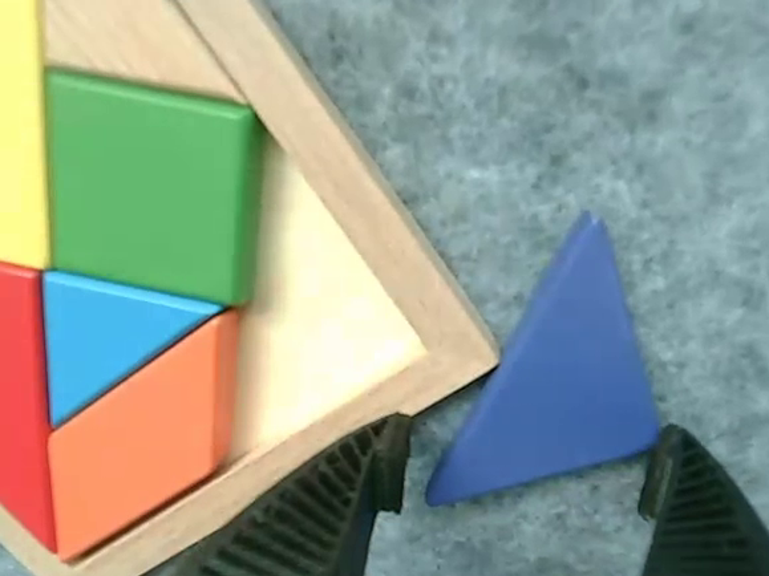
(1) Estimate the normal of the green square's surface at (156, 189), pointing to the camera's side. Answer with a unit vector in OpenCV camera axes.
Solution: (-0.18, 0.32, -0.93)
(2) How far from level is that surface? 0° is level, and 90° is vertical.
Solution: 1 degree.
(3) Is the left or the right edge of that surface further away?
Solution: The left edge.
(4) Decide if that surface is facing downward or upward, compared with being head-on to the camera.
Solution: Downward.
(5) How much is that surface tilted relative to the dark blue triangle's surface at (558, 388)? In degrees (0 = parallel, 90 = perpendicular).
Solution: 1 degree.
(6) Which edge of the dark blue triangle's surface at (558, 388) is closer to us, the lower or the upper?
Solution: The upper edge.
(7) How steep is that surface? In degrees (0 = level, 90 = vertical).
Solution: 2 degrees.
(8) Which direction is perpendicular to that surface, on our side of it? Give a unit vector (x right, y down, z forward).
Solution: (-0.19, 0.30, -0.94)
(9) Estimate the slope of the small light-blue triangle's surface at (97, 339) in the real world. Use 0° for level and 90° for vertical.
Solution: 1 degree.
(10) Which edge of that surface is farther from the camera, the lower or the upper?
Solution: The lower edge.
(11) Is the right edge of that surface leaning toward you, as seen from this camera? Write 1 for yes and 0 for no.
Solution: 1
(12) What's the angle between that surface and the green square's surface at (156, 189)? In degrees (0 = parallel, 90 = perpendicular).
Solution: 1 degree.
